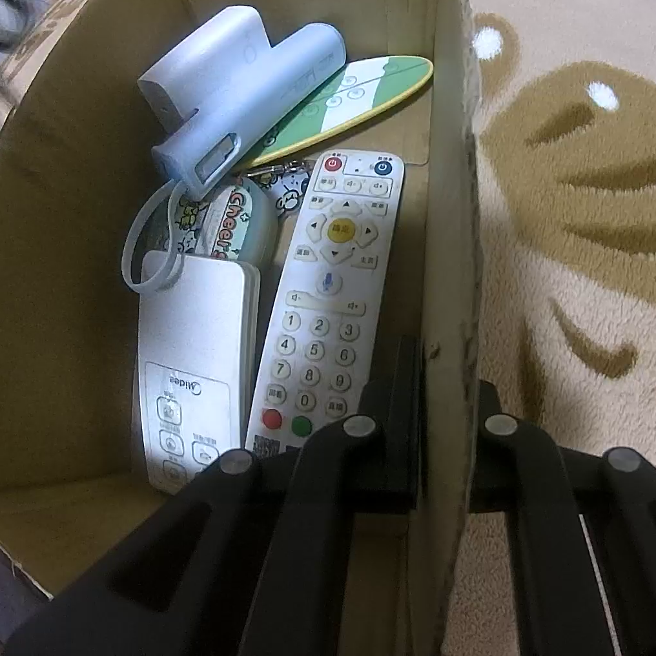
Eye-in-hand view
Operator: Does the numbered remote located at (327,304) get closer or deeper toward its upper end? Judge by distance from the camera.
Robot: Deeper.
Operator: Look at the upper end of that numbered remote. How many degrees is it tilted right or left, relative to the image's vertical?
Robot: Right by 14°.
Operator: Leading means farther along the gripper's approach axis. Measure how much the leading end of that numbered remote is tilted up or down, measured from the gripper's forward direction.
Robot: Up by 48°.
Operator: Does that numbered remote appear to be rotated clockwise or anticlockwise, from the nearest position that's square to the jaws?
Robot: Clockwise.
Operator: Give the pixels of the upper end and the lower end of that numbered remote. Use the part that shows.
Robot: (370,146) and (292,463)
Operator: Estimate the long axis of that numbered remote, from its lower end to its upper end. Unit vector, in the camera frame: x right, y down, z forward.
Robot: [0.23, -0.95, 0.21]
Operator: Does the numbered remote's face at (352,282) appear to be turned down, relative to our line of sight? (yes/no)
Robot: No.
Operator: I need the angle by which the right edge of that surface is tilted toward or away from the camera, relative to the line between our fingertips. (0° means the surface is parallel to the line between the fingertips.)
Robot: Away by 3°.
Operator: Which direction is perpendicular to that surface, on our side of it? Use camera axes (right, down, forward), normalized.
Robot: [-0.17, -0.25, -0.95]
